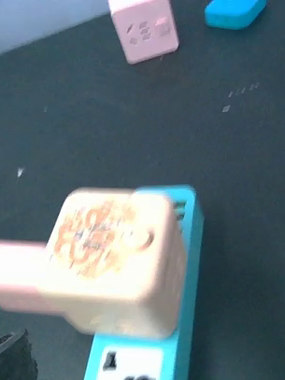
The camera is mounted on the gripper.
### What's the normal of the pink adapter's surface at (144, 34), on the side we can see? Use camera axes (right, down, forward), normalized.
[0.13, 0.71, -0.69]

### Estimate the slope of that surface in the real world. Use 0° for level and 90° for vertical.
89 degrees

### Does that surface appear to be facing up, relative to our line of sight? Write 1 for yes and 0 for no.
0

